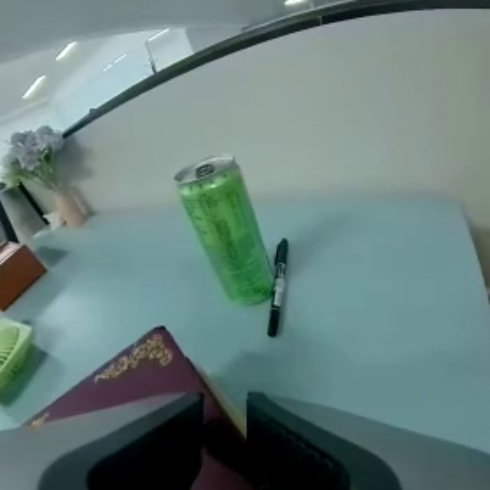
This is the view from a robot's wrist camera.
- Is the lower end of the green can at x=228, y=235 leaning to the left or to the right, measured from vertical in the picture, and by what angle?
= 20° right
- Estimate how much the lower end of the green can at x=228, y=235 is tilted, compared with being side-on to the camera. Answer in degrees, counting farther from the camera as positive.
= 32
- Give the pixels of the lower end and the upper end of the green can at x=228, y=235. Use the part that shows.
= x=254, y=307 and x=201, y=161
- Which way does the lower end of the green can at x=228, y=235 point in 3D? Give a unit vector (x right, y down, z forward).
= x=0.27, y=0.80, z=0.54
